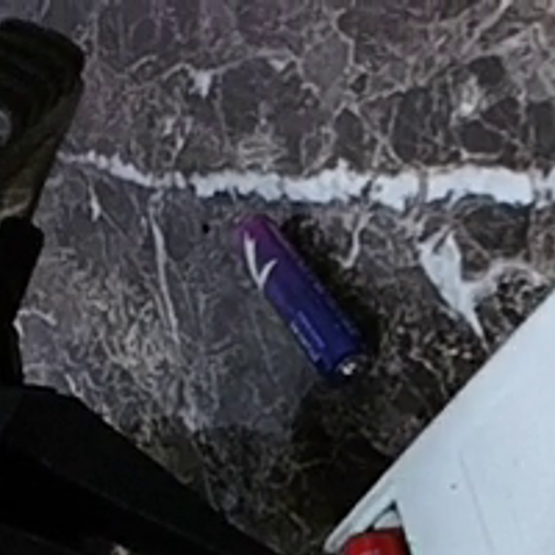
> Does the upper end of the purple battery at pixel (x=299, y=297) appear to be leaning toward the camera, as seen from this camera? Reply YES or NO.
NO
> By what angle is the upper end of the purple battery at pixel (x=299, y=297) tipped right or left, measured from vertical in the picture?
37° left.
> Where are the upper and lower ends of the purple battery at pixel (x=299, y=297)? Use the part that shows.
(x=242, y=221) and (x=356, y=373)
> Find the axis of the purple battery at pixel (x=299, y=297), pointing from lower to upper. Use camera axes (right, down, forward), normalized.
(-0.44, -0.61, 0.66)
